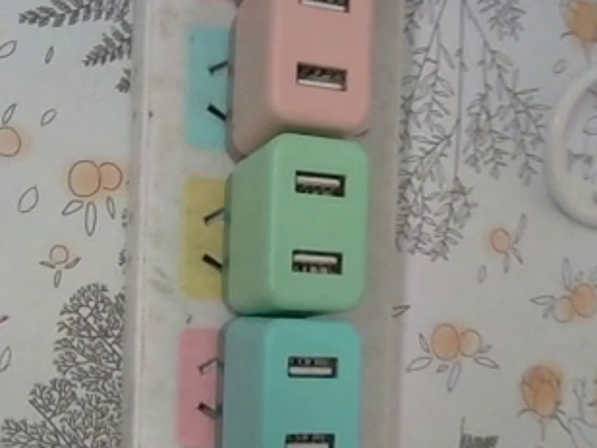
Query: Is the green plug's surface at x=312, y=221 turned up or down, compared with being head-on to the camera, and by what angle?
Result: up by 7°
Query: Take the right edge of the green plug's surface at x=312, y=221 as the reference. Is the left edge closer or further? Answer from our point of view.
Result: closer
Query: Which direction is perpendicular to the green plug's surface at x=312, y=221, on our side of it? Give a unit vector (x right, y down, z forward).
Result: [0.32, -0.11, -0.94]
